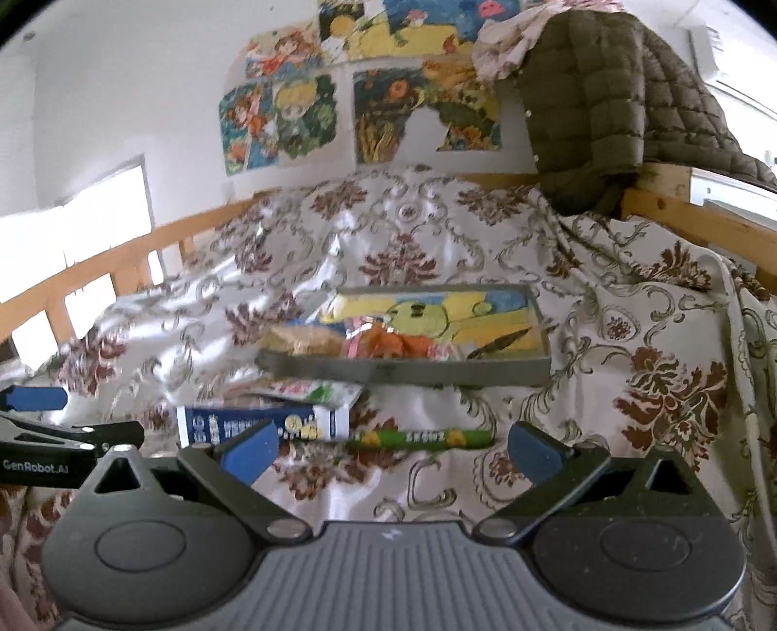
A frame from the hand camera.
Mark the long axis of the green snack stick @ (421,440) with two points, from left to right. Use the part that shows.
(347,439) and (494,437)
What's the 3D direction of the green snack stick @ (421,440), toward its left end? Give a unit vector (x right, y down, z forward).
(-0.99, 0.05, 0.14)
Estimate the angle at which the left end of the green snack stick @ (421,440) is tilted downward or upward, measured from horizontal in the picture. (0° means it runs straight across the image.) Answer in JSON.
{"direction": "down", "degrees": 1}
